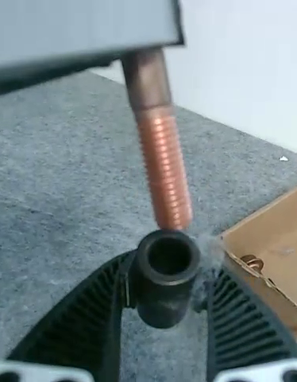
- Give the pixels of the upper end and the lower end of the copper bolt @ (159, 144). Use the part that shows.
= (142, 50) and (175, 230)
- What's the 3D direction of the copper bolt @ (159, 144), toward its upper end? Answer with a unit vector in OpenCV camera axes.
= [-0.18, -0.89, -0.42]
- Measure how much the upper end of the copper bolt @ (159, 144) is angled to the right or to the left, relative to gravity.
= 15° left.
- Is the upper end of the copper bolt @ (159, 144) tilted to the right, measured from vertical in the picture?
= No.
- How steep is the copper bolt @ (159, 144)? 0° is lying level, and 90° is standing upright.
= 73°.
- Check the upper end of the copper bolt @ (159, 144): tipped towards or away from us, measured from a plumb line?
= Away.
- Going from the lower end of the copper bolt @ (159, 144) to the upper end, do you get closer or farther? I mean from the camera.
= Closer.
